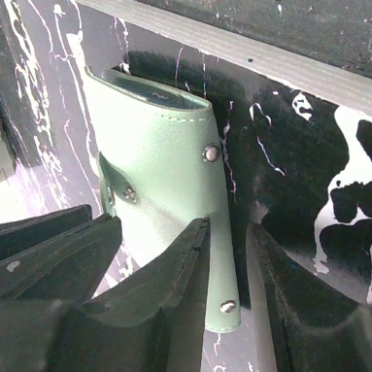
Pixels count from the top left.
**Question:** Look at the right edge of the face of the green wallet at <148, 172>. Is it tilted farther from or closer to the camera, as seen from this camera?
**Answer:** Closer.

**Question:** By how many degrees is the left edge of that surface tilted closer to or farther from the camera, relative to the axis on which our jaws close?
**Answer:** Farther by 42°.

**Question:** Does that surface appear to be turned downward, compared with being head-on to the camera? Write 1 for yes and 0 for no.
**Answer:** 1

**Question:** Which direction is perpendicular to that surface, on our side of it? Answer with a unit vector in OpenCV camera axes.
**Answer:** [-0.73, 0.47, -0.49]

